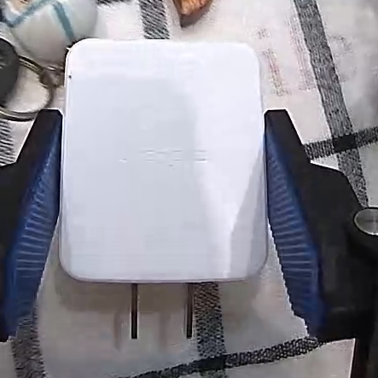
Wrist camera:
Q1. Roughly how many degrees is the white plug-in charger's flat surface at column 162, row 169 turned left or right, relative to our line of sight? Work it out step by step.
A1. Normal (right, down, forward): (0.13, -0.04, -0.99)
Result: right by 4 degrees

